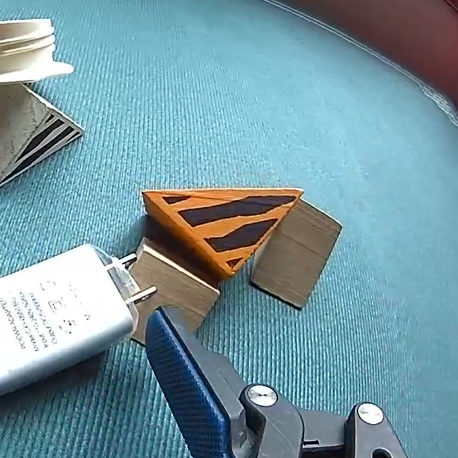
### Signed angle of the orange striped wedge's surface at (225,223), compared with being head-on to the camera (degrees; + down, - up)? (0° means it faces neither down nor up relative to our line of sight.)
-14

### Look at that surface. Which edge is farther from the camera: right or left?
The right edge

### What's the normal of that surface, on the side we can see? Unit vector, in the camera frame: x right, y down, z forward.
x=0.18, y=-0.22, z=-0.96

